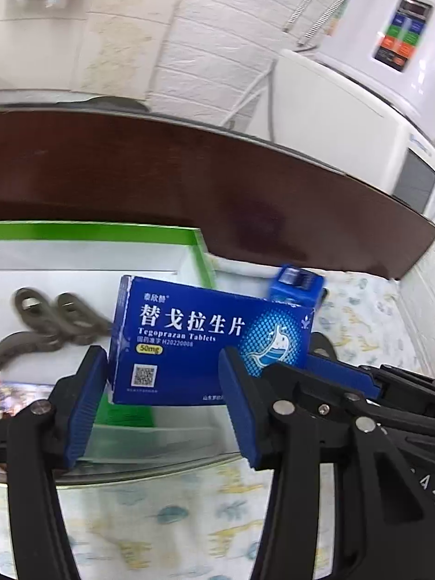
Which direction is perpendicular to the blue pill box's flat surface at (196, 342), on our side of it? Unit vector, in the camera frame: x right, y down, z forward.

x=0.49, y=0.02, z=-0.87

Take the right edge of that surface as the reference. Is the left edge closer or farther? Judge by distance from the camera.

closer

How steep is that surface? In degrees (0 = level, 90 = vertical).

35°

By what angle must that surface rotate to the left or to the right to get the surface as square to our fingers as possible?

turn it to the left by 19°

